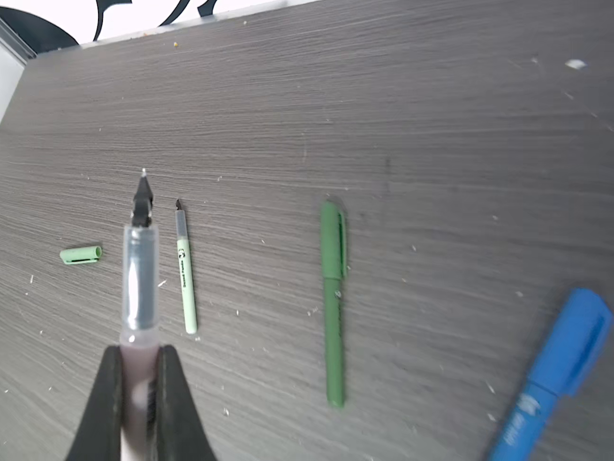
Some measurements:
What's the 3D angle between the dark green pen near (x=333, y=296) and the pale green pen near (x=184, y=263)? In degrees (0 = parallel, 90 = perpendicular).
16°
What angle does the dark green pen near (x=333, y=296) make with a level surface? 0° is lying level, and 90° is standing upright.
1°
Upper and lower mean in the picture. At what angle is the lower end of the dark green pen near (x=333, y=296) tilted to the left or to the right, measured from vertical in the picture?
0°
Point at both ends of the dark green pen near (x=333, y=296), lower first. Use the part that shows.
(x=333, y=406) and (x=333, y=200)
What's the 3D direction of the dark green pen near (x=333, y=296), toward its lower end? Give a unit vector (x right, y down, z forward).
(-0.06, 0.96, -0.27)
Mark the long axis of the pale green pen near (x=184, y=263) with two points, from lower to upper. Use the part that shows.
(x=191, y=334) and (x=178, y=200)
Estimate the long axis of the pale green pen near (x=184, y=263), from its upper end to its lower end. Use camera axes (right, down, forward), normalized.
(0.23, 0.93, -0.29)
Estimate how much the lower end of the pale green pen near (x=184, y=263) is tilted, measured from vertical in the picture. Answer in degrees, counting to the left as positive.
-6
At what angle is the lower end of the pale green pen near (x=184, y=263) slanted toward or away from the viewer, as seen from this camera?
toward the viewer by 15°
